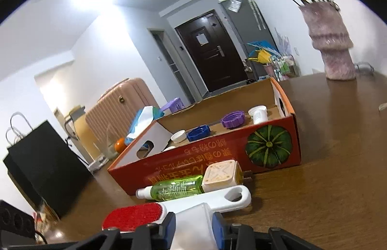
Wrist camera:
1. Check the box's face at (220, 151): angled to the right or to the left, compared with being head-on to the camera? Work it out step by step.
Normal (right, down, forward): [-0.26, 0.43, -0.86]
Result: Left.
